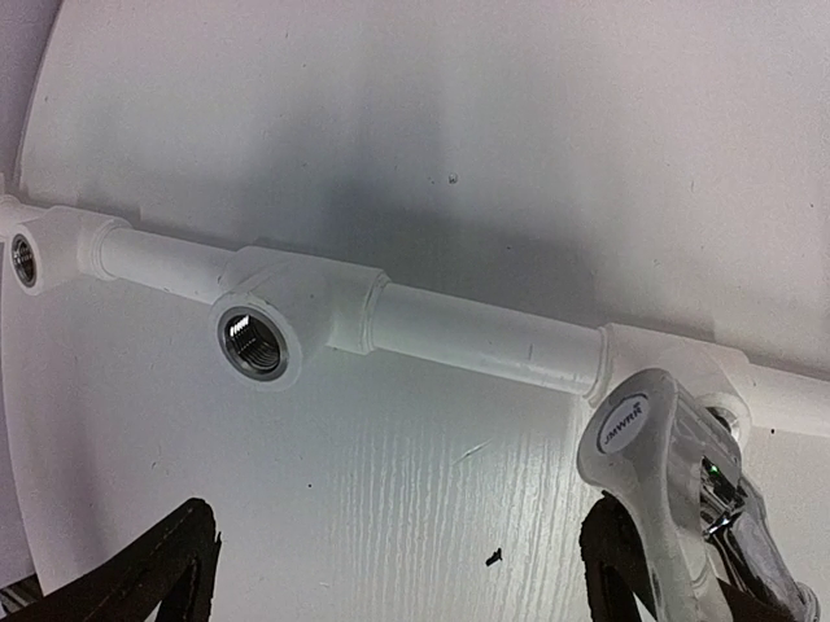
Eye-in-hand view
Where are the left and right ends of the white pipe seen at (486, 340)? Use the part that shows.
(372, 315) and (599, 364)

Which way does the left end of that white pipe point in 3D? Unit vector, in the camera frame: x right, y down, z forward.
(-0.96, -0.21, 0.16)

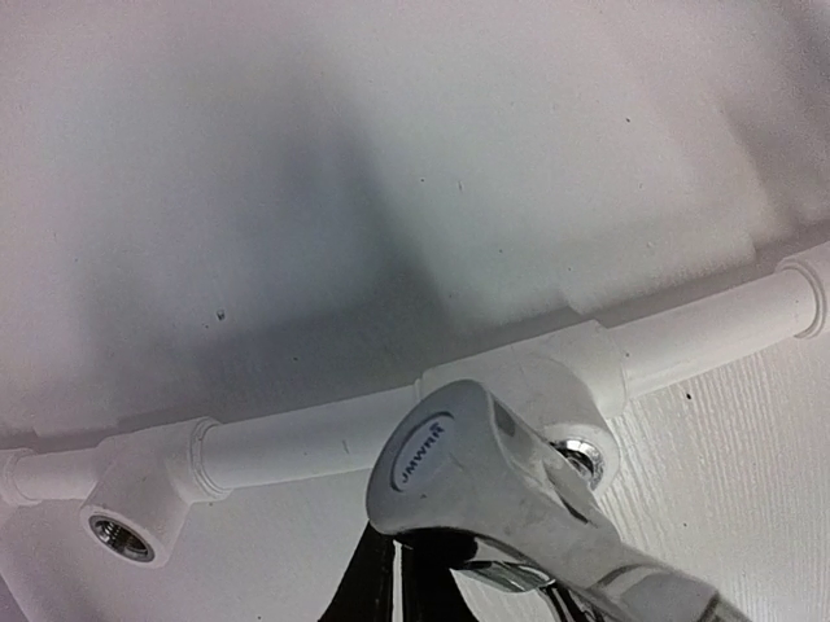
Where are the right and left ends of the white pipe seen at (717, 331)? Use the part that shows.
(813, 289) and (620, 368)

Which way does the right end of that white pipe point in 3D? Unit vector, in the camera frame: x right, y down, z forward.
(0.95, -0.29, -0.14)

